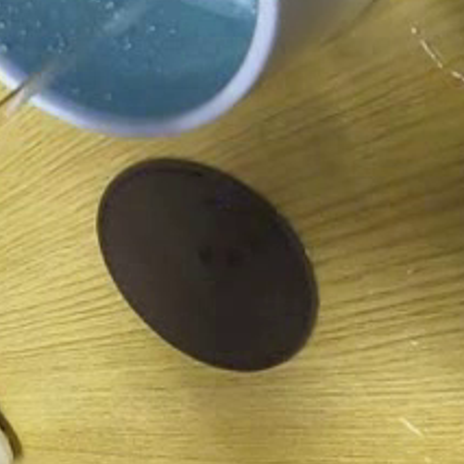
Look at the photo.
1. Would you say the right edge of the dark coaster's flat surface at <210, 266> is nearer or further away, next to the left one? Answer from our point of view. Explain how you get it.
Normal (right, down, forward): x=-0.44, y=0.47, z=-0.76
Result: nearer
